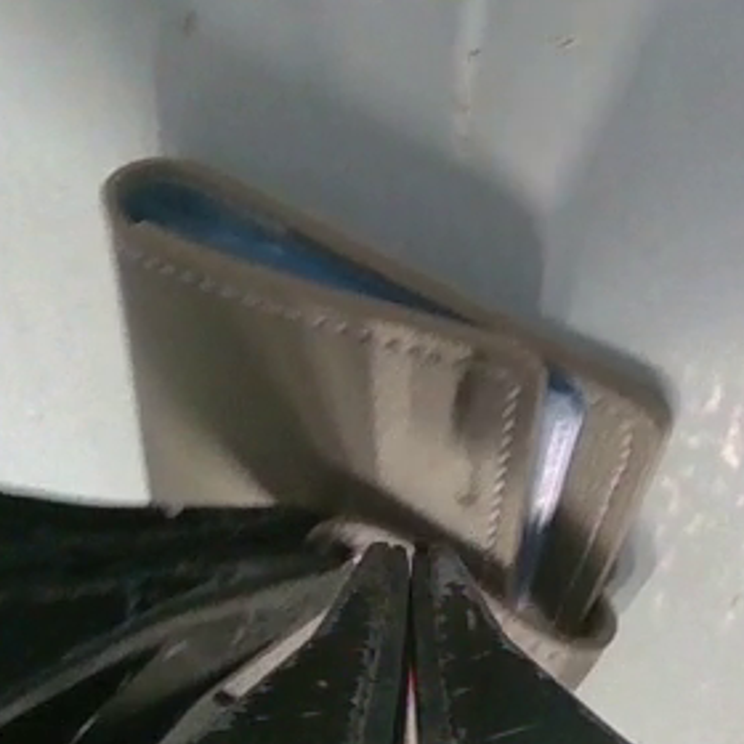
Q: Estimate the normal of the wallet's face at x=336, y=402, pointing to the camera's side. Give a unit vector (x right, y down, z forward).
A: (-0.45, 0.54, -0.72)
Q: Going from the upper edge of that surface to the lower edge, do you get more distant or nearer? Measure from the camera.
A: more distant
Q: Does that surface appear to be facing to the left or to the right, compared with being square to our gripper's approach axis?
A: left
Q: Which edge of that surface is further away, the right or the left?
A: left
